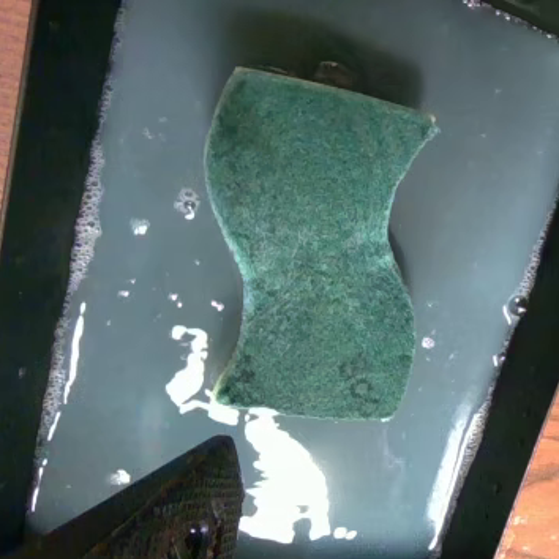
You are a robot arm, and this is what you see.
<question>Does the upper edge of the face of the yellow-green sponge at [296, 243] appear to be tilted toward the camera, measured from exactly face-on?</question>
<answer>yes</answer>
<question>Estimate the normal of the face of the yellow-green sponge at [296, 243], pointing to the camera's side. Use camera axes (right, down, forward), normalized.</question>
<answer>[-0.02, 0.26, -0.97]</answer>
